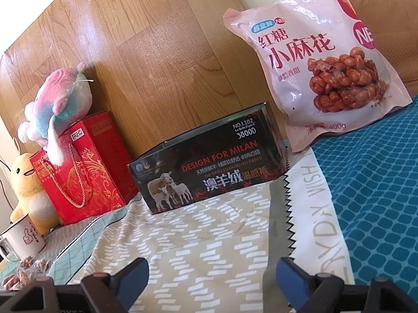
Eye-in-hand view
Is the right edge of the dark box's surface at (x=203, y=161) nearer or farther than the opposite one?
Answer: nearer
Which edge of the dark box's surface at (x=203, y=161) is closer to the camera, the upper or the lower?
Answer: upper
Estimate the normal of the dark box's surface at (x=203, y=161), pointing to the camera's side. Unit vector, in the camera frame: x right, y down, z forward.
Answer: (-0.26, 0.31, -0.92)
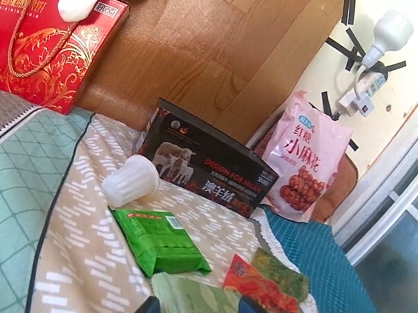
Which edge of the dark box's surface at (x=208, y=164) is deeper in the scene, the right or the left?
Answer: right
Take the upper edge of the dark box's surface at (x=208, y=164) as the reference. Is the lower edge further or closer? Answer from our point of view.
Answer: further
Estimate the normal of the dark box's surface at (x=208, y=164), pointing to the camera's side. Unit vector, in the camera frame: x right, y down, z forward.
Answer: (0.23, 0.33, -0.92)
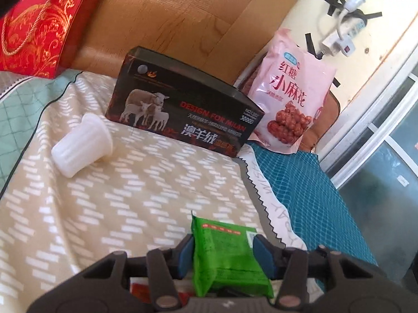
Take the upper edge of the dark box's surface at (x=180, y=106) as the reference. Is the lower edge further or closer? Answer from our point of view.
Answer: further
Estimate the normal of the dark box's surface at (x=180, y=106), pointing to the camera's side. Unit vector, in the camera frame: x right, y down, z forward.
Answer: (0.24, 0.56, -0.79)
